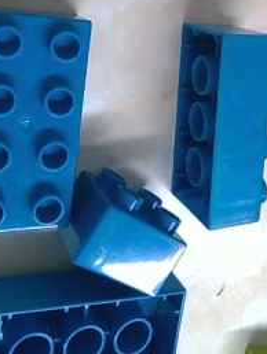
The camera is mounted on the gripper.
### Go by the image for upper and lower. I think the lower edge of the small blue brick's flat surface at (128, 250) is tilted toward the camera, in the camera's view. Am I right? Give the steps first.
Normal (right, down, forward): x=0.30, y=0.35, z=-0.89
Result: No

